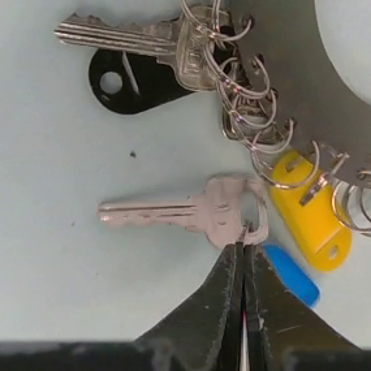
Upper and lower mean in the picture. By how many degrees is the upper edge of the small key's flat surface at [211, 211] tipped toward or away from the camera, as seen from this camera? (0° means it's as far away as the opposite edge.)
12 degrees toward
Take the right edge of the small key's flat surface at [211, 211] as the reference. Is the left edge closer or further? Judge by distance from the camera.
closer
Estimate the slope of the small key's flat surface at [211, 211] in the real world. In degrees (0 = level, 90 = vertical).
11 degrees
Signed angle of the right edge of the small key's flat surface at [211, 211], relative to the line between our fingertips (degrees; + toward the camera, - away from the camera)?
-13
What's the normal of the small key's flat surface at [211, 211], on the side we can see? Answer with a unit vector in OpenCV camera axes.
(0.09, 0.15, -0.98)
